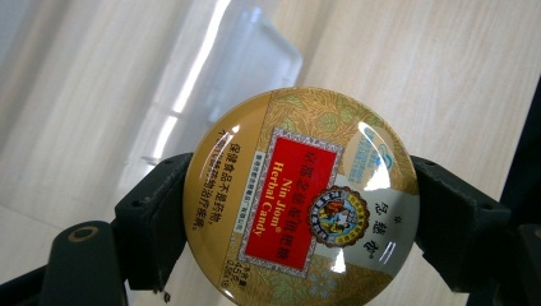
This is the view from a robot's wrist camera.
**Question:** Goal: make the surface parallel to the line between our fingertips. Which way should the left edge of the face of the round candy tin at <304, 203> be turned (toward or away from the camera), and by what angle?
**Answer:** turn it toward the camera by 1 degree

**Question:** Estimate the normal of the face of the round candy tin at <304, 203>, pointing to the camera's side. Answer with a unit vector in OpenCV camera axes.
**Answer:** (-0.01, 0.02, -1.00)

